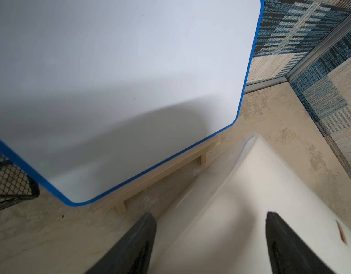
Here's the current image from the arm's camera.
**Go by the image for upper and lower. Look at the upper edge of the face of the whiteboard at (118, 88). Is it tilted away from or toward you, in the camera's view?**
Toward.

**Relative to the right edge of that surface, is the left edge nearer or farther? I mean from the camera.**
Nearer.

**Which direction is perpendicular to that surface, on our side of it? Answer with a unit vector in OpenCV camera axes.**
(0.43, 0.65, -0.63)

